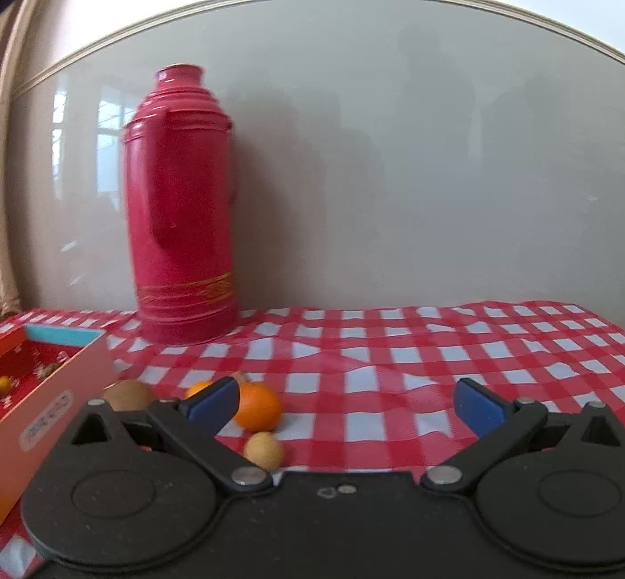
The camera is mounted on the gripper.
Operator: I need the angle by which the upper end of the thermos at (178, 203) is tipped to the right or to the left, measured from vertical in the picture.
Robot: to the left by 1°
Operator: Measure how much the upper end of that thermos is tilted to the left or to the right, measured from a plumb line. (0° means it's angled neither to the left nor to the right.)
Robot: to the right by 2°
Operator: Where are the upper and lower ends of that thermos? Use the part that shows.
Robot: (185, 64) and (192, 344)
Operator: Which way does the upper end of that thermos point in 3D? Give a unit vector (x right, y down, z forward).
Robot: x=0.01, y=-0.95, z=-0.31
